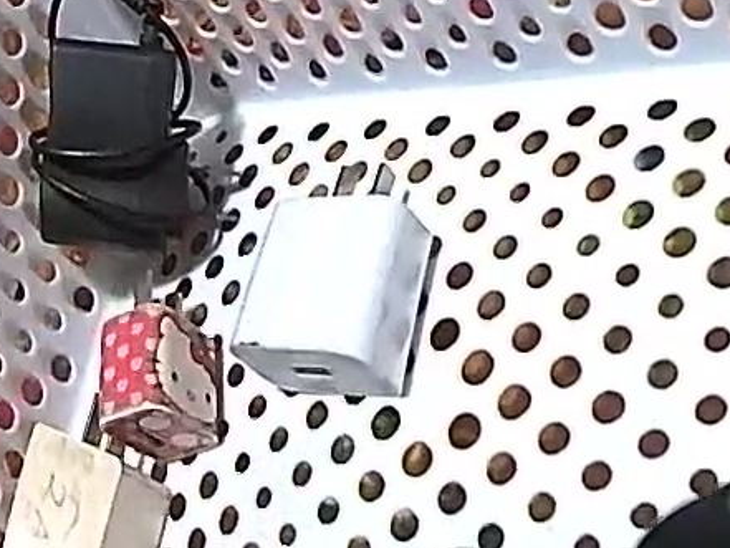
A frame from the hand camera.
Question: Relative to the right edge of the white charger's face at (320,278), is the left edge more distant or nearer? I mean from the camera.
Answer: more distant

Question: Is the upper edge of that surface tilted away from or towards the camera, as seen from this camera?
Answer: away from the camera

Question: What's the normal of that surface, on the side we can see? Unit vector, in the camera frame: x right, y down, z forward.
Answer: (-0.53, -0.46, -0.71)

